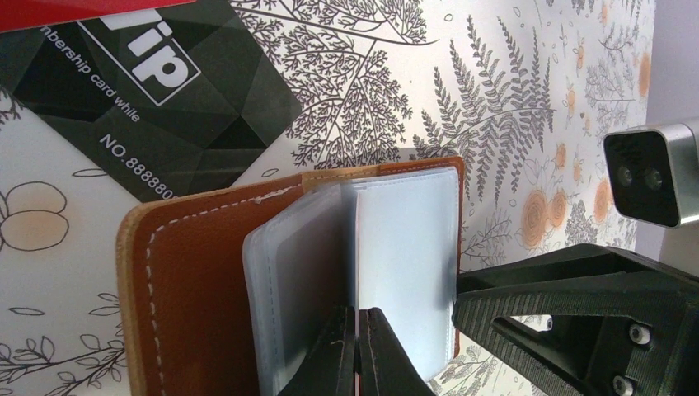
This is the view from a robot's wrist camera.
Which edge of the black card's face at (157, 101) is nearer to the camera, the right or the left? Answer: the left edge
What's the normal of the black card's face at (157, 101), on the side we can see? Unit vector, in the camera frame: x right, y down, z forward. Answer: x=0.64, y=0.10, z=-0.76
